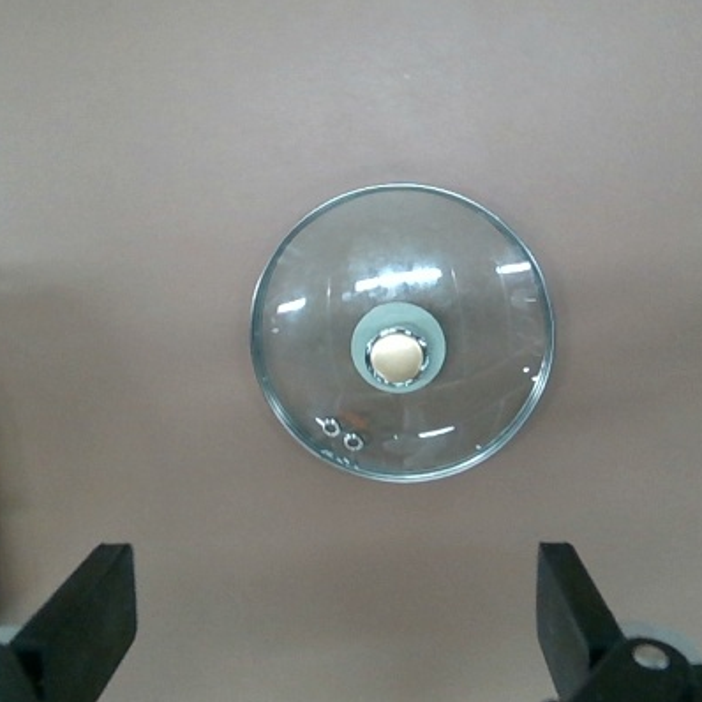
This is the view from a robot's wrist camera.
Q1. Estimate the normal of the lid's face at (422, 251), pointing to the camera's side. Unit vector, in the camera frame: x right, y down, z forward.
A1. x=-0.11, y=0.24, z=-0.97

